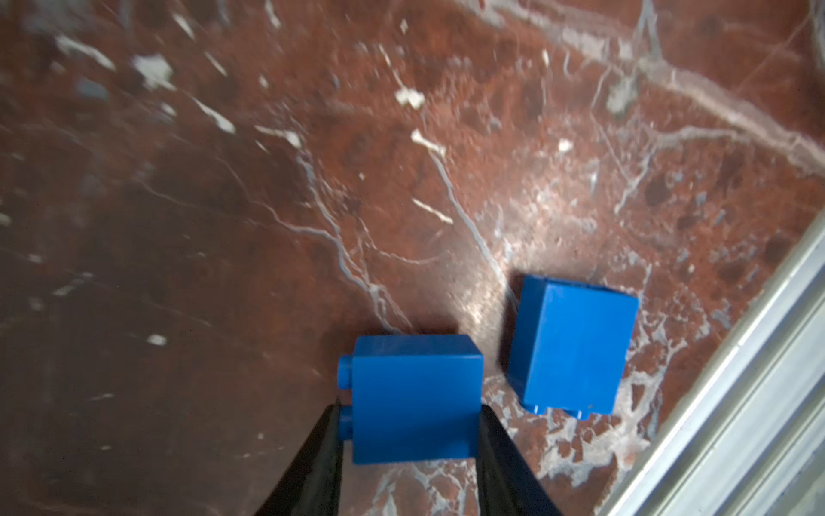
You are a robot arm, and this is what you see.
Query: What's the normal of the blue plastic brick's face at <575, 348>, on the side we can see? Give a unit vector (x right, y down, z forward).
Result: [0.07, 0.13, -0.99]
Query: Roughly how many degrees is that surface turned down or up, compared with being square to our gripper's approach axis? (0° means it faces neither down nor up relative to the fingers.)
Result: up by 20 deg
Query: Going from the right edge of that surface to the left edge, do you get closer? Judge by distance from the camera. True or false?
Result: true
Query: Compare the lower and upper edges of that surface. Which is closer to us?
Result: the upper edge
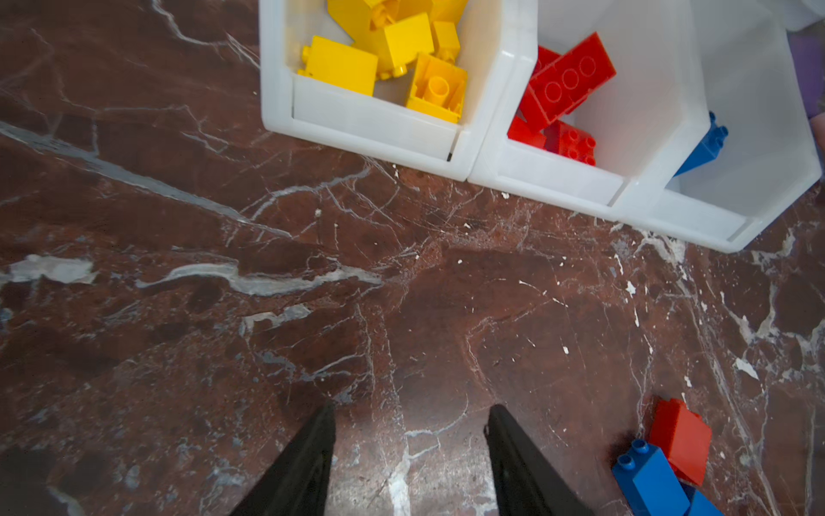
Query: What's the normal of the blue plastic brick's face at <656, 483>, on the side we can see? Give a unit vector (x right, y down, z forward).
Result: [0.27, -0.21, -0.94]
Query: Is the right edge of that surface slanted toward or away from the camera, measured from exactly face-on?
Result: away from the camera
